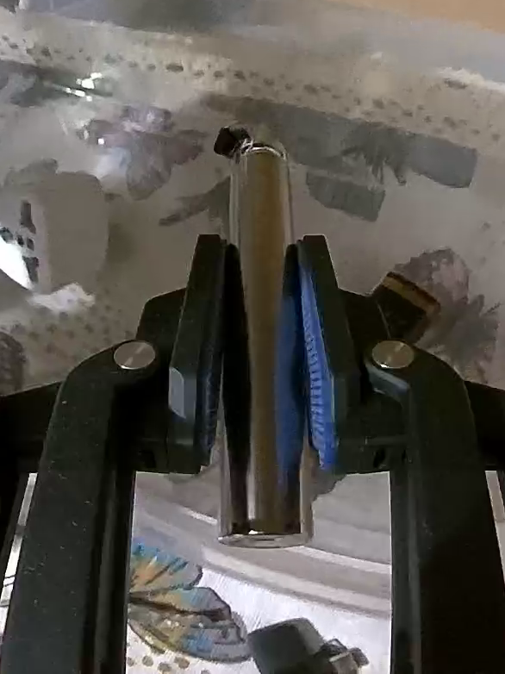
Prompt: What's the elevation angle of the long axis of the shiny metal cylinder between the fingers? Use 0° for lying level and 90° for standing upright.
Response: 4 degrees

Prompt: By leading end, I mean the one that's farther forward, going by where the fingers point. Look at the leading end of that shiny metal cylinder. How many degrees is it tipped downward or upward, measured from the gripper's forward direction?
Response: upward by 37 degrees

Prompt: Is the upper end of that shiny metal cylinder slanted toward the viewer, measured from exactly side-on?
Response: no

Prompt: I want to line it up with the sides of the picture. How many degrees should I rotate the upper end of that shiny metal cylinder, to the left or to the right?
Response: 0 degrees

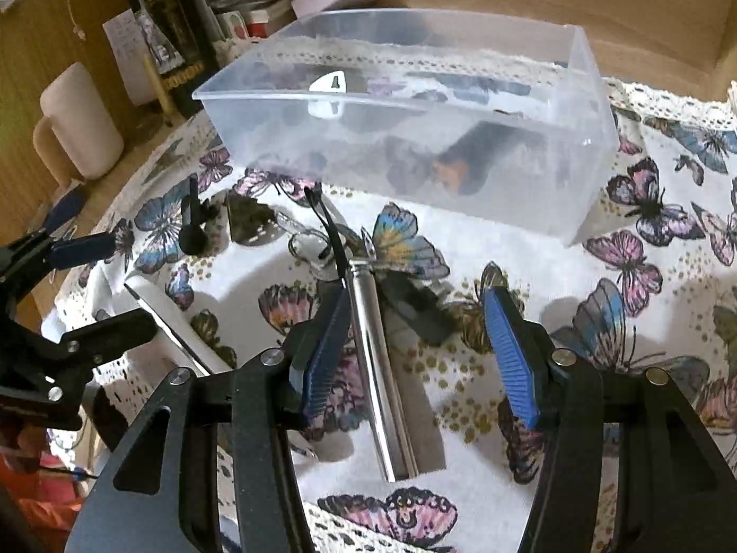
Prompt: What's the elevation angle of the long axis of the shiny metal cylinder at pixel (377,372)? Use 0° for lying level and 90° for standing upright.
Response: 2 degrees

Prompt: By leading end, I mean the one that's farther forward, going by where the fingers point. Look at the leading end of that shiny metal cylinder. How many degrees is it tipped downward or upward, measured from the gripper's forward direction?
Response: upward by 37 degrees

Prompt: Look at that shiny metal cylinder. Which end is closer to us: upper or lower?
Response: the lower end

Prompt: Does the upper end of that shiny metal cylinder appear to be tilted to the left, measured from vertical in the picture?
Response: yes

